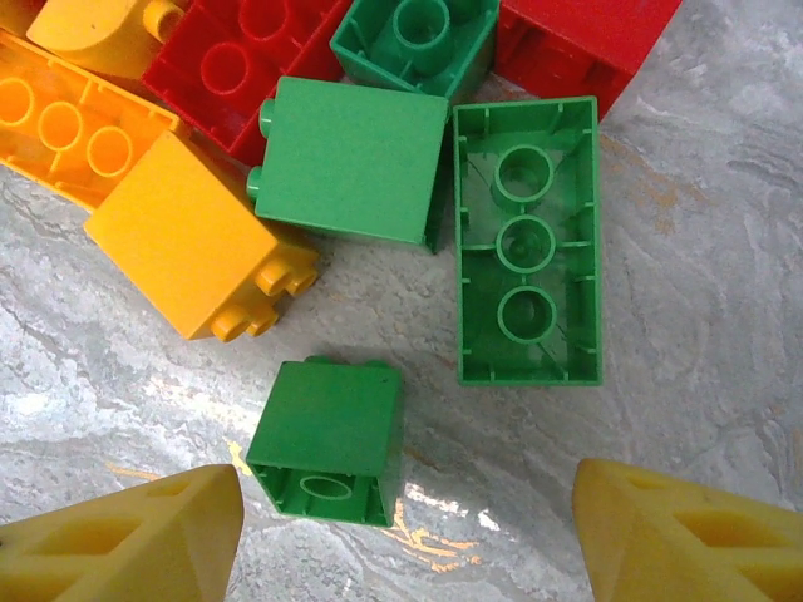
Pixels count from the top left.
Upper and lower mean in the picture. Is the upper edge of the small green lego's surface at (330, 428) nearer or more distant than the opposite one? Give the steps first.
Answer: Normal (right, down, forward): (-0.05, -0.67, -0.74)
Result: more distant
